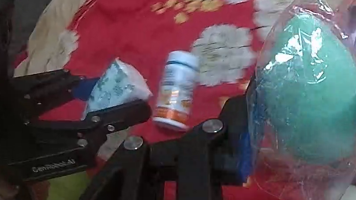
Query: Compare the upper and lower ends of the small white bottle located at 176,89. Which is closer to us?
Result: Lower.
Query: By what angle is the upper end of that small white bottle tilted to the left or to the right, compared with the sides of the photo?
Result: 10 degrees right.
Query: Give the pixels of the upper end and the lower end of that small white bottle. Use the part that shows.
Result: 184,51 and 170,128
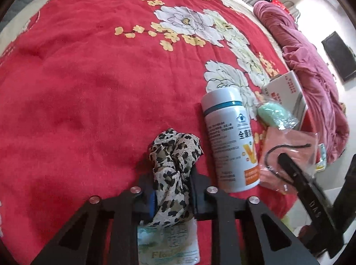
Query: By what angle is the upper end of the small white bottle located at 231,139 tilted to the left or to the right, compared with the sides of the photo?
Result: 12 degrees left.
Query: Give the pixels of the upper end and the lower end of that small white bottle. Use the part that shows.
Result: 218,88 and 239,191
